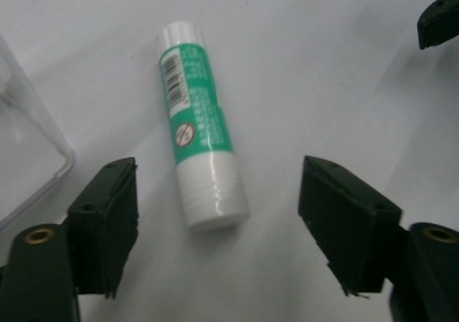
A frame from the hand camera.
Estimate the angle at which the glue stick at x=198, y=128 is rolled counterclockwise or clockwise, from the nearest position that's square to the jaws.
Counterclockwise by 13 degrees
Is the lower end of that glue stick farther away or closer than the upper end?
Closer
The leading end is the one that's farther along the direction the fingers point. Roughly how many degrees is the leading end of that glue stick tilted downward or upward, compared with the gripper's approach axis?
Upward by 50 degrees
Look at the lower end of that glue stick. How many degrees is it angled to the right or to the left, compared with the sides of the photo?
To the right by 12 degrees
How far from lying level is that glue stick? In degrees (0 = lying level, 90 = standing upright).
1 degree
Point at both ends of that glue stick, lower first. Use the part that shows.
x=218, y=227 and x=176, y=22
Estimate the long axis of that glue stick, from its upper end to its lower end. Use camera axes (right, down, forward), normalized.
(0.22, 0.91, -0.35)
